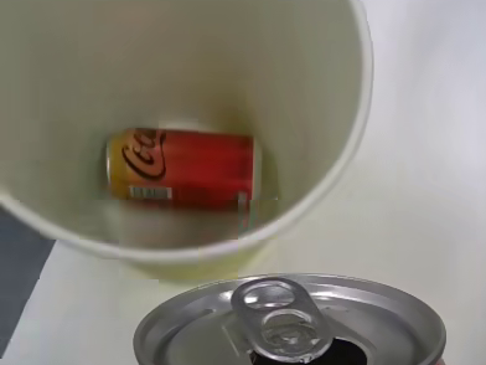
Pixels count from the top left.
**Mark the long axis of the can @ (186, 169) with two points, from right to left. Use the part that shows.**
(260, 174) and (107, 163)

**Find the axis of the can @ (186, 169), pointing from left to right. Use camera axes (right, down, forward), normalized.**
[1.00, 0.06, 0.04]

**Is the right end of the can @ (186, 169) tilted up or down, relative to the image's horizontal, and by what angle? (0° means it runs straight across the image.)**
down by 4°

